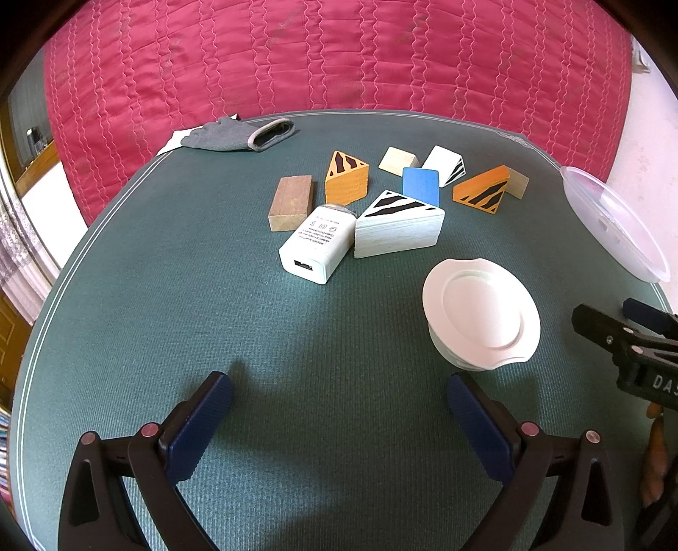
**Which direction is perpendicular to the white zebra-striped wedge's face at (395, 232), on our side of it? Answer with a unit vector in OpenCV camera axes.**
x=0.22, y=0.70, z=-0.68

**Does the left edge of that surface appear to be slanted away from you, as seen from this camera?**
no

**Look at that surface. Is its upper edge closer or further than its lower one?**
closer

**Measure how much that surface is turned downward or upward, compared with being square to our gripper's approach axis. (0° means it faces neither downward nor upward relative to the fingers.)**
downward by 35°

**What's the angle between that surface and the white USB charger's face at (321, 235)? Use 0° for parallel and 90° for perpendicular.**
83°

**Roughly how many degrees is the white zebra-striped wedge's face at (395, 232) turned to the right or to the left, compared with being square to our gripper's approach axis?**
to the right by 16°

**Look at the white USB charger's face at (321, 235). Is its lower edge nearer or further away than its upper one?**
nearer

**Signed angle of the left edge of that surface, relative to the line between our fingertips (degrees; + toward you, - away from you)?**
-2

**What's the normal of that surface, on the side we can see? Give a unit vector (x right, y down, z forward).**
x=-0.03, y=-0.60, z=-0.80

